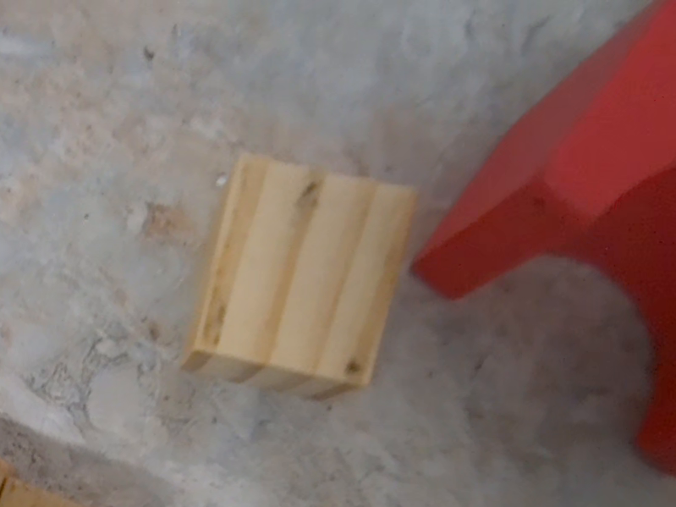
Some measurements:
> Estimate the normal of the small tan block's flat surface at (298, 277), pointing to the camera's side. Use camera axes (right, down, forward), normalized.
(0.37, -0.35, -0.86)
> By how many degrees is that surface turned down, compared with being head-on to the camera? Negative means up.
-20
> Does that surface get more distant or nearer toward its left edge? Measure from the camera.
nearer
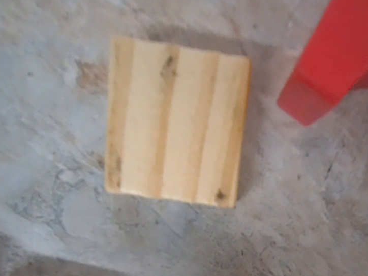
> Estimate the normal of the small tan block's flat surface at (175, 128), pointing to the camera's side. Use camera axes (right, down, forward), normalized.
(-0.15, -0.09, -0.98)
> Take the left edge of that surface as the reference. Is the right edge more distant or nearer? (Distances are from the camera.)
nearer
